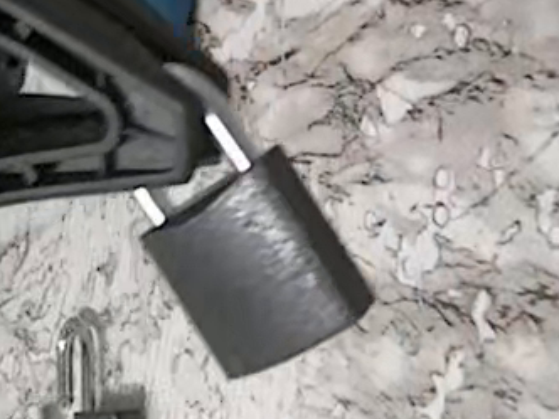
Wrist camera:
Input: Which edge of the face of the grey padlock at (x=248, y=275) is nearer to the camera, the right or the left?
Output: Right
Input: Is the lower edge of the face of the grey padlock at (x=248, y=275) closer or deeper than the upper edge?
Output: Deeper
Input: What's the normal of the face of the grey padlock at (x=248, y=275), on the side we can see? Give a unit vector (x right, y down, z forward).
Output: [-0.33, 0.29, -0.90]
